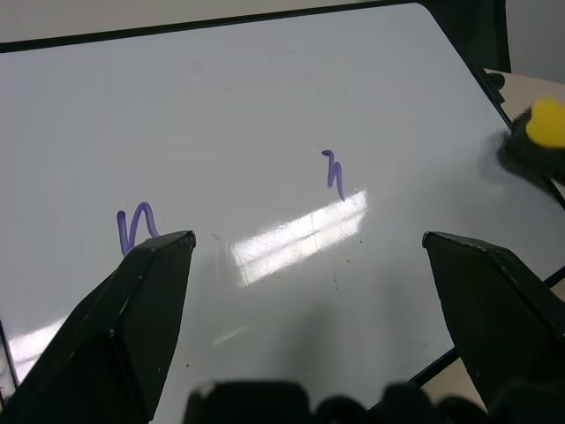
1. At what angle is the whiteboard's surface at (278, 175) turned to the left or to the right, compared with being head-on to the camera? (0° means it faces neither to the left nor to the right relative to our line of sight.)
17 degrees to the right
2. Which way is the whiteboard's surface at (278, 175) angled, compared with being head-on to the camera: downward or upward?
upward
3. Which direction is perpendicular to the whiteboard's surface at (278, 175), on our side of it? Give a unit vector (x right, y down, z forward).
x=0.28, y=-0.36, z=-0.89
